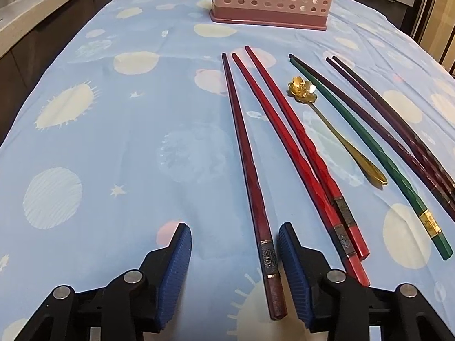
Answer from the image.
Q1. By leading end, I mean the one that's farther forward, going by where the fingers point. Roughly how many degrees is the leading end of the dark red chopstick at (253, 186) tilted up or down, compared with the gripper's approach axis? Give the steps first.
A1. Ends: upper (223, 53); lower (279, 319)
Axis, lower to upper (right, down, forward): x=-0.12, y=-0.79, z=0.60
Fingers: x=0.01, y=-0.29, z=0.96
Result: 36 degrees up

